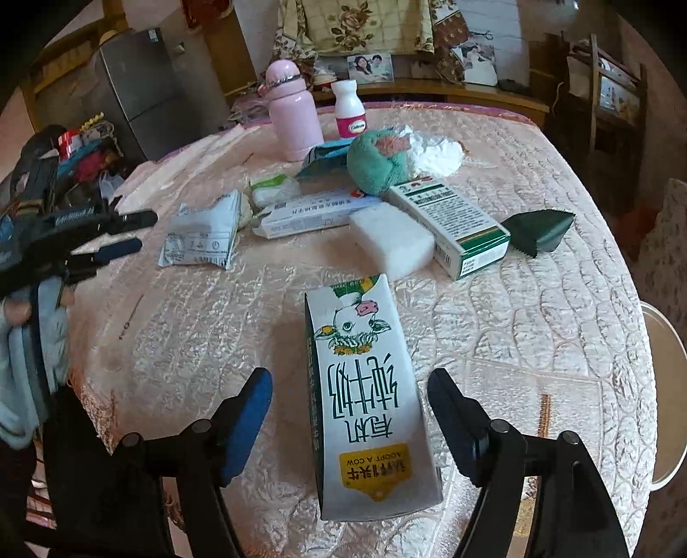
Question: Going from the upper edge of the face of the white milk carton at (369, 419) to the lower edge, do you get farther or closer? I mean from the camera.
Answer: Closer

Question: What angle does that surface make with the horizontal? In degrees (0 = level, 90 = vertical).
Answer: 2°

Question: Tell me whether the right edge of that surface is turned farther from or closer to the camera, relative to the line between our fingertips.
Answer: Closer to the camera

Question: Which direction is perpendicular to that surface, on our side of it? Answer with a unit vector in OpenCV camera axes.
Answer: [-0.20, -0.67, -0.71]

